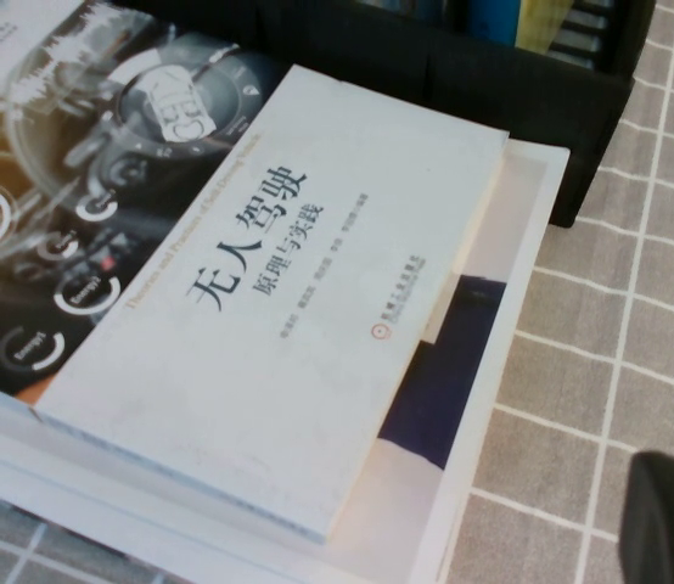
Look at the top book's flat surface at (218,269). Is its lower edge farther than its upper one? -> no
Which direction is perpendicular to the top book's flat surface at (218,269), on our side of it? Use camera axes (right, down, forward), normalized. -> [0.03, -0.56, -0.83]
